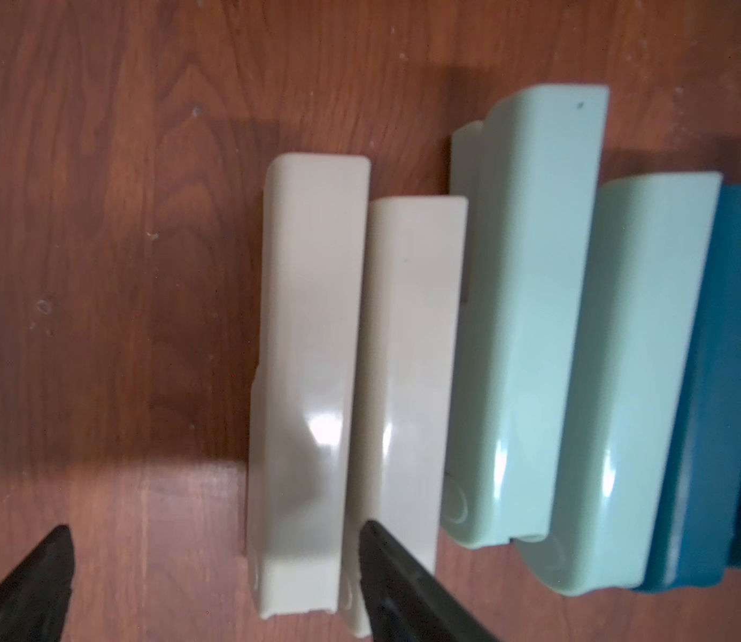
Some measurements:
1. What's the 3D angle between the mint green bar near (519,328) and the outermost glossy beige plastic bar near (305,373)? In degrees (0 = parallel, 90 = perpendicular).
4 degrees
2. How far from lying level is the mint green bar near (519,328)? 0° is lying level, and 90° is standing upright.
1 degree
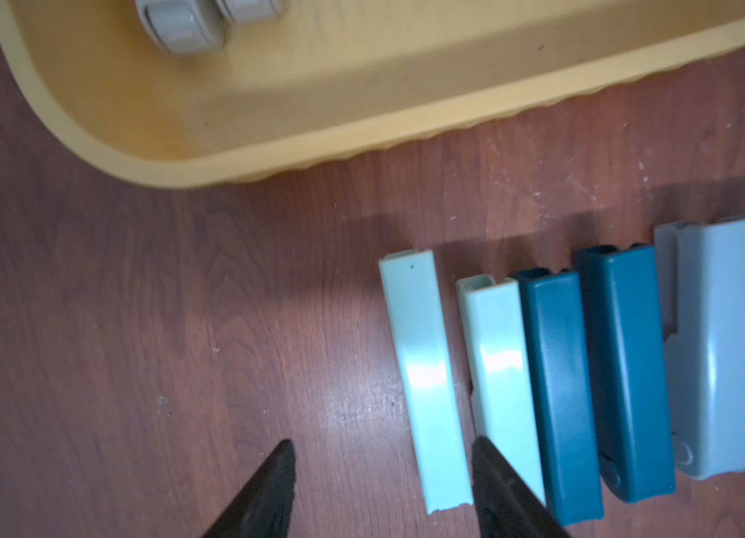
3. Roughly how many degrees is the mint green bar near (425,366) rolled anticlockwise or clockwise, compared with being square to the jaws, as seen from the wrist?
anticlockwise by 11 degrees
